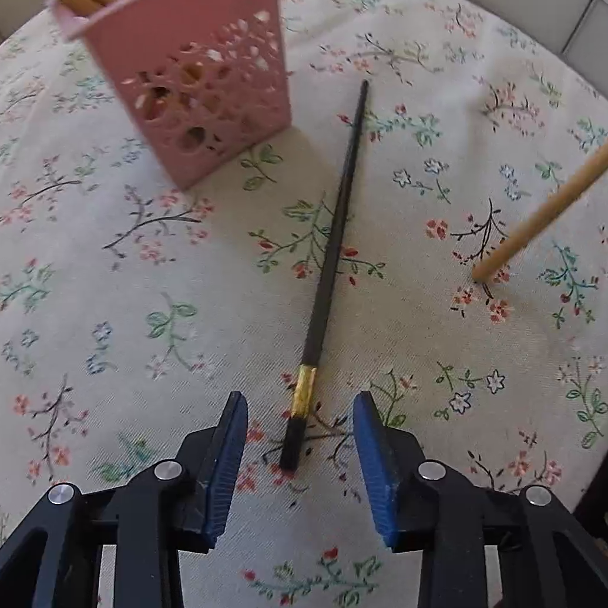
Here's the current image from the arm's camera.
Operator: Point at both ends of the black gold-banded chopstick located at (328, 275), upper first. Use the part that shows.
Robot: (365, 80) and (287, 471)
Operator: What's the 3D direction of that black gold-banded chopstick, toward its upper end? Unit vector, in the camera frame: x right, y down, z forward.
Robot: [0.21, -0.94, 0.26]
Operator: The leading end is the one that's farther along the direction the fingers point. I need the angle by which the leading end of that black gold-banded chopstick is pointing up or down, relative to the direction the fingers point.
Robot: up by 61°
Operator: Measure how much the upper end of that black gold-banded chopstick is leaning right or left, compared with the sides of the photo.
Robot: right by 11°
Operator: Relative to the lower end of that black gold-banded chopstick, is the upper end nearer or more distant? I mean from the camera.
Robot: more distant
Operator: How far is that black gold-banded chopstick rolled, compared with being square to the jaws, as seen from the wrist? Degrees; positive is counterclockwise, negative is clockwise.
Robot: -13
